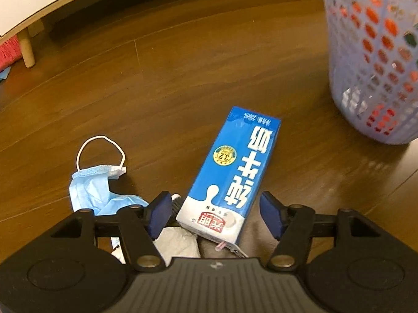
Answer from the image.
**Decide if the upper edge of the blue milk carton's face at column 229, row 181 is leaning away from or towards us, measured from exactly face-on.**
Away.

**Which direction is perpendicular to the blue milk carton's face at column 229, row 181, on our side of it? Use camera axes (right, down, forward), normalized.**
(-0.08, -0.49, -0.87)

